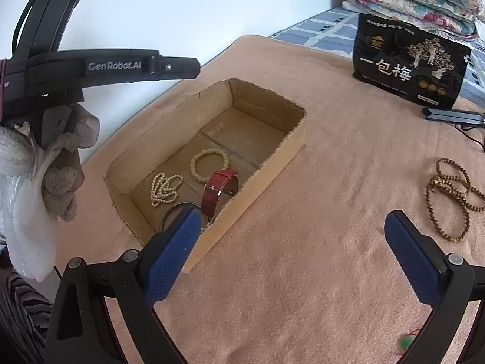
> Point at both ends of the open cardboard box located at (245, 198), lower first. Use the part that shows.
(181, 271) and (310, 124)
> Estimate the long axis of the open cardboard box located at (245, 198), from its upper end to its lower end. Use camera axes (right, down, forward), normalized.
[-0.65, 0.70, -0.28]
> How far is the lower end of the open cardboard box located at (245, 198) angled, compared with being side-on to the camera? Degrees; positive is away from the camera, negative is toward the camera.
-17
